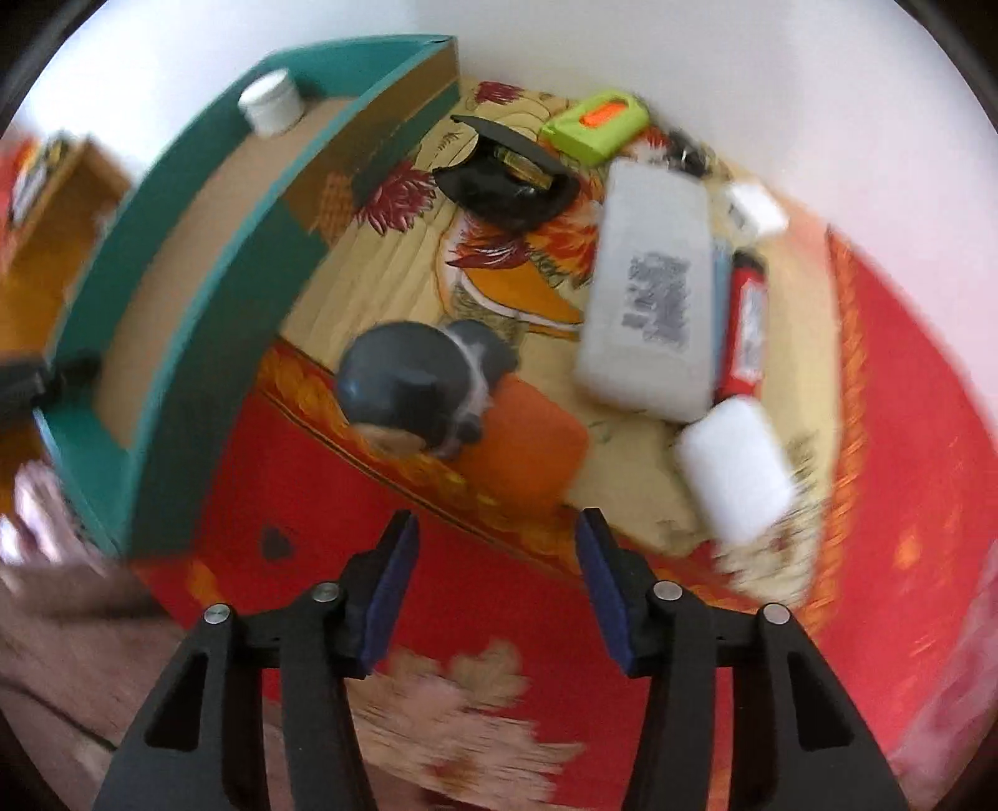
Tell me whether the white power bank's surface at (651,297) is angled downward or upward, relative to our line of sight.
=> upward
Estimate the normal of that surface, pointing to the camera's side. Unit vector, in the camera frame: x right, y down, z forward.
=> x=-0.03, y=-0.25, z=-0.97
